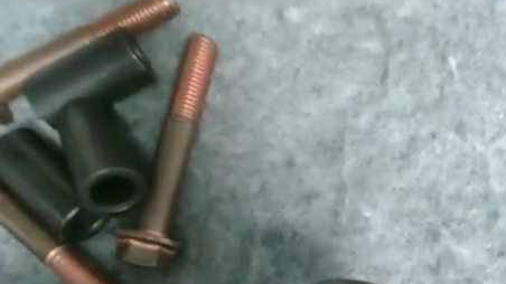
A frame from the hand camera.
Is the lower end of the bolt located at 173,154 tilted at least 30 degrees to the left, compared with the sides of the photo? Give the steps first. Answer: Ends: lower 144,267; upper 204,36
Result: no
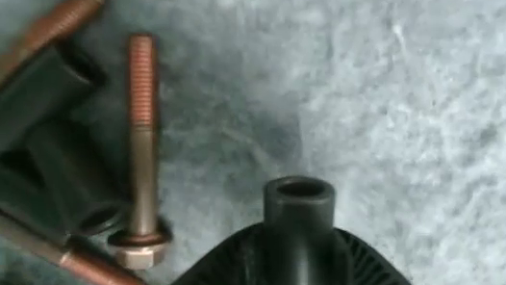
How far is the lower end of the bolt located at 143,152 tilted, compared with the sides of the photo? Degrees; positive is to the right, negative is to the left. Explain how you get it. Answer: Ends: lower 144,268; upper 141,34
Result: 1
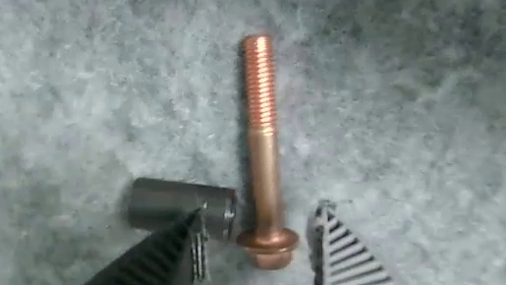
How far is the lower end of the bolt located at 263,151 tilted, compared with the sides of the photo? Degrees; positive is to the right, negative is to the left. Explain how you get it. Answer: Ends: lower 270,269; upper 256,35
Result: 3
